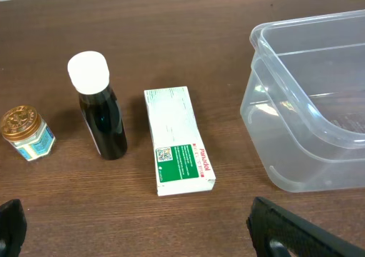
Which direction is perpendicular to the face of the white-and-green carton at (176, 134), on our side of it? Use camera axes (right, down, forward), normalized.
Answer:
x=0.04, y=-0.61, z=-0.79
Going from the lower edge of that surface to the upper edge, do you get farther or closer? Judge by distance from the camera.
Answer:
farther
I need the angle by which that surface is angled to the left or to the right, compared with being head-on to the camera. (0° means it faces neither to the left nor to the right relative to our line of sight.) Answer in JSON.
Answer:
{"direction": "right", "degrees": 2}
